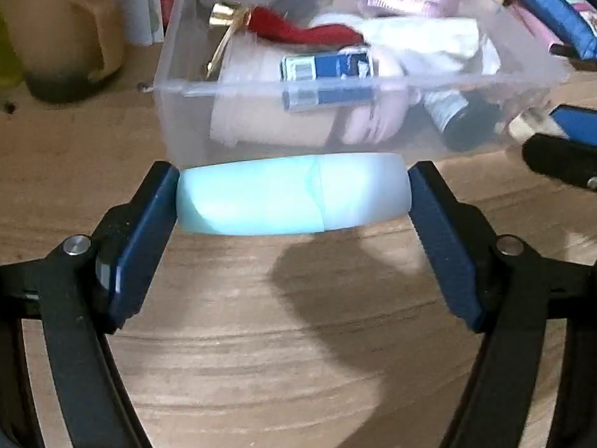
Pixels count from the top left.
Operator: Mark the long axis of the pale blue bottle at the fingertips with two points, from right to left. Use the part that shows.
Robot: (410, 186) and (176, 200)
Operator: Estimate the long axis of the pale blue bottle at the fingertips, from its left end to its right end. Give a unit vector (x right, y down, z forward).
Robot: x=1.00, y=-0.07, z=0.03
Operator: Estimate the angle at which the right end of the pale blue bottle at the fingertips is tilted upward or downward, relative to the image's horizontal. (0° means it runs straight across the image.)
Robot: upward by 4°
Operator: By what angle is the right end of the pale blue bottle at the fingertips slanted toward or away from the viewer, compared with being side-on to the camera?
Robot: away from the viewer by 2°
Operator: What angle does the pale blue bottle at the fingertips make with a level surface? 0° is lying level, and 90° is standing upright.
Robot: 5°
